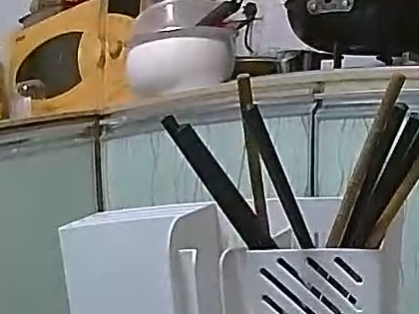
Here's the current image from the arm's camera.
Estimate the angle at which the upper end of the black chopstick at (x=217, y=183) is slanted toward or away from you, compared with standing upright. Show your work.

Ends: upper (x=169, y=114); lower (x=267, y=253)
Axis, lower to upper (right, down, forward): x=-0.57, y=-0.81, z=0.12
Up: x=-0.06, y=-1.00, z=-0.03
Result: 9 degrees away

